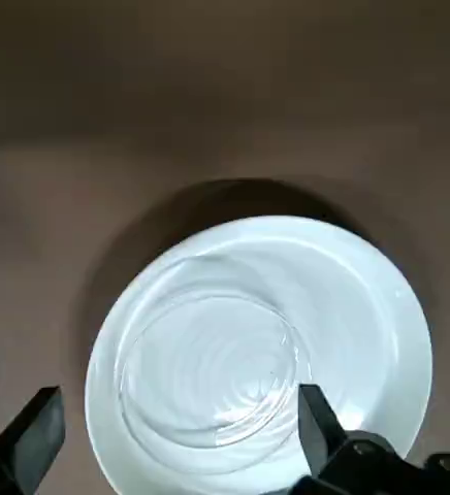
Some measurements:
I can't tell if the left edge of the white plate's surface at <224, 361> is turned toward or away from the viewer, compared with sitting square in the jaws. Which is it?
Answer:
Toward
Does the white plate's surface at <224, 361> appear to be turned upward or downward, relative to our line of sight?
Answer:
Down
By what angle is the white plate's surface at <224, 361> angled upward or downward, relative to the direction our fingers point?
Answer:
4° down
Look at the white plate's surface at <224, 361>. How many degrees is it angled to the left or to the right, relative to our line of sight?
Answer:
13° right
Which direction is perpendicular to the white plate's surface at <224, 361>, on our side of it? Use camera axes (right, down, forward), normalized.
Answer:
(0.20, 0.18, -0.96)
